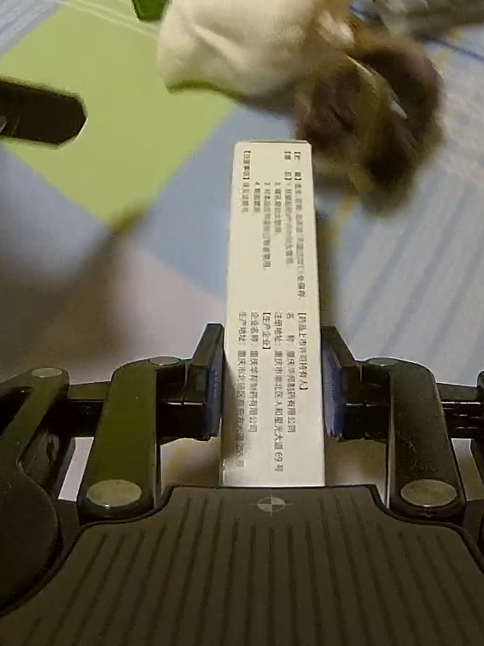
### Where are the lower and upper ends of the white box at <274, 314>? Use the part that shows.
<275, 487> and <273, 140>

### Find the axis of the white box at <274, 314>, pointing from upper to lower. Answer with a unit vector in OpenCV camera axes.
[-0.02, 0.92, -0.40]

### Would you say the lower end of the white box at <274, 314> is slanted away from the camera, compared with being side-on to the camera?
no

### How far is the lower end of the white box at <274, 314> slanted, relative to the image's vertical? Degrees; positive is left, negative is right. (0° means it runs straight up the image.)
0

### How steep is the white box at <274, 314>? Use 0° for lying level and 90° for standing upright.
5 degrees

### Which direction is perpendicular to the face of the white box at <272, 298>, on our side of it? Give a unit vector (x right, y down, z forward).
[-0.06, -0.40, -0.91]

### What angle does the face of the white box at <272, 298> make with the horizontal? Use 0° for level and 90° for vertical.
6 degrees

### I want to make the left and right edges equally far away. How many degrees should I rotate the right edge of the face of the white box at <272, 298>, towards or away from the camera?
turn it away from the camera by 1 degree

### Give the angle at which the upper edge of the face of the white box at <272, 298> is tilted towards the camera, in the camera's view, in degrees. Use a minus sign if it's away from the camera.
-26

